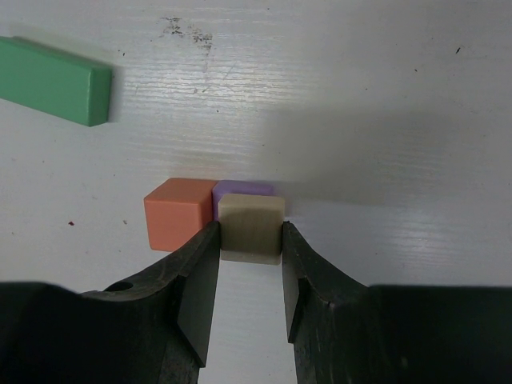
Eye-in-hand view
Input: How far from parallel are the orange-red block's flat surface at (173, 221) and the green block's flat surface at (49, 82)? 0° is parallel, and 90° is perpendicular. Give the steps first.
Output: Normal (right, down, forward): [-0.16, 0.35, -0.92]
Other normal: [-0.19, 0.34, -0.92]
Result: 2 degrees
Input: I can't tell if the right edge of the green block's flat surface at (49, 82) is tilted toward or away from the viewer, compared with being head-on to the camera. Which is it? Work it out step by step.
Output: Normal (right, down, forward): [-0.19, 0.34, -0.92]
Result: Toward
